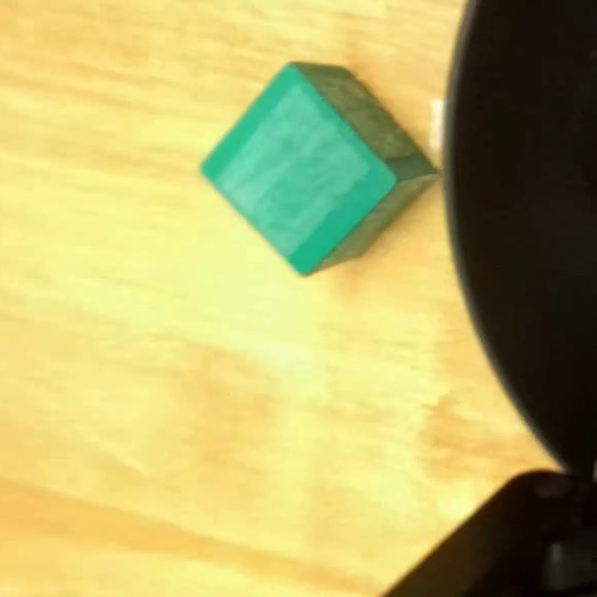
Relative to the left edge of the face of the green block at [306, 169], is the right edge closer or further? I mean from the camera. closer
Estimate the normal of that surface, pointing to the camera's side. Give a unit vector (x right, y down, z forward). x=-0.50, y=0.27, z=-0.82
